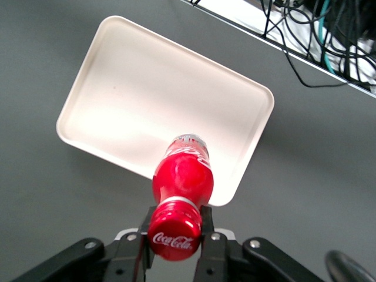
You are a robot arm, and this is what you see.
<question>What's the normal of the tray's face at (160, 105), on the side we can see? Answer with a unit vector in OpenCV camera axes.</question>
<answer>(0.09, 0.03, -1.00)</answer>
